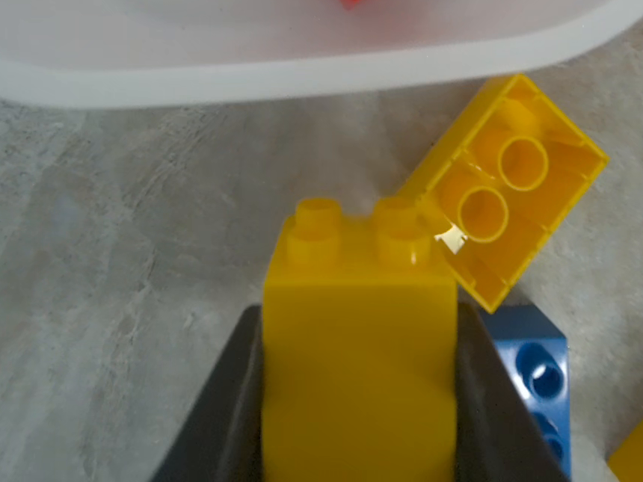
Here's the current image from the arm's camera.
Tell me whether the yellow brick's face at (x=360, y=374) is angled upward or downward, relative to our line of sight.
Downward.

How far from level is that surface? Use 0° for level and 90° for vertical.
6°.

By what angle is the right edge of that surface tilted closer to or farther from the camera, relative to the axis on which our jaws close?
Closer to the camera by 2°.

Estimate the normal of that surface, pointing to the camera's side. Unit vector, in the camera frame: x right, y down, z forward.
(-0.09, 0.28, -0.96)

